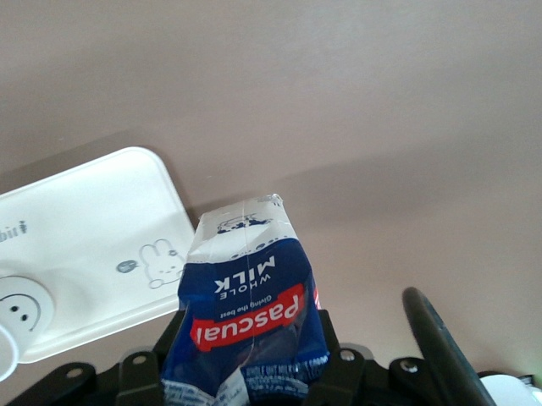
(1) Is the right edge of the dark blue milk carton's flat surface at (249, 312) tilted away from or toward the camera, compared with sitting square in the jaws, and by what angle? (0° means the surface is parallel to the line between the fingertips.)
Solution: toward by 12 degrees
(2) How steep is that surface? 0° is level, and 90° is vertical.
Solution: 85 degrees
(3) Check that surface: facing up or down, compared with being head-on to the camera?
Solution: up
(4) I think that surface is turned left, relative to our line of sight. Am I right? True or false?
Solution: true
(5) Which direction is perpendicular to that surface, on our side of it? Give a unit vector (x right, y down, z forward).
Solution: (-0.22, -0.89, -0.39)
